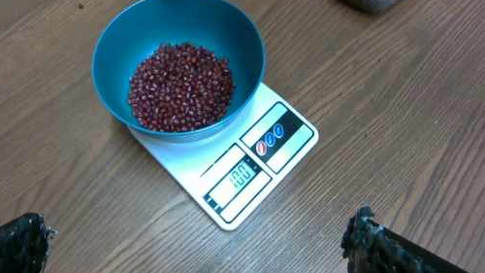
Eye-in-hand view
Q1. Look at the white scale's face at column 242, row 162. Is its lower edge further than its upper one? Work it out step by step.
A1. Normal (right, down, forward): (0.12, -0.31, -0.94)
Result: no

